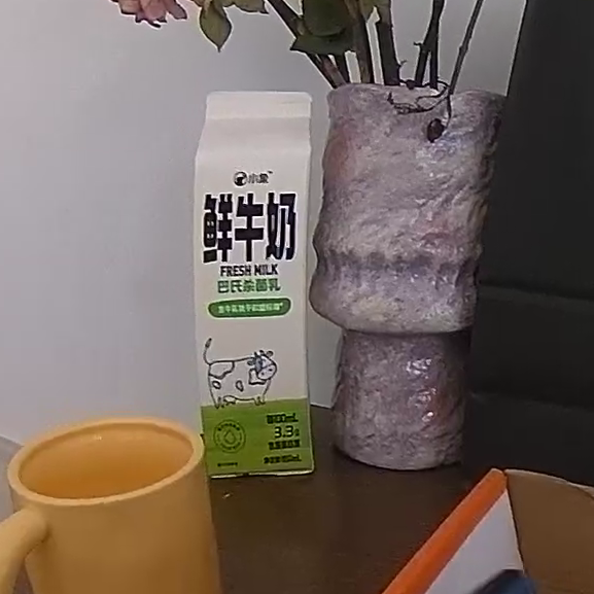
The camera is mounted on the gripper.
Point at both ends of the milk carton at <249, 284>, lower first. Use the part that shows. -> <258, 477> and <260, 92>
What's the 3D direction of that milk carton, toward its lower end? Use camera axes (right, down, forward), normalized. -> (0.01, 0.99, 0.16)
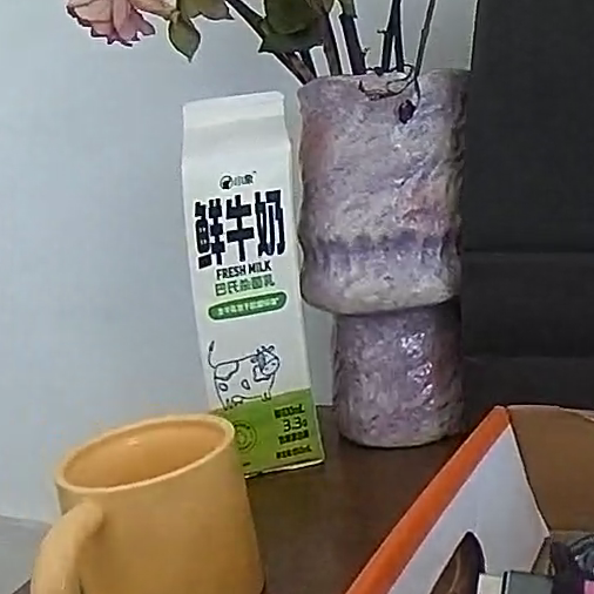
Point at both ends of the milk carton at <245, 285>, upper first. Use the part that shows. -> <233, 96> and <275, 472>
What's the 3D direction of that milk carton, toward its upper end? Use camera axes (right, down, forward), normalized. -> (-0.14, -0.98, -0.13)
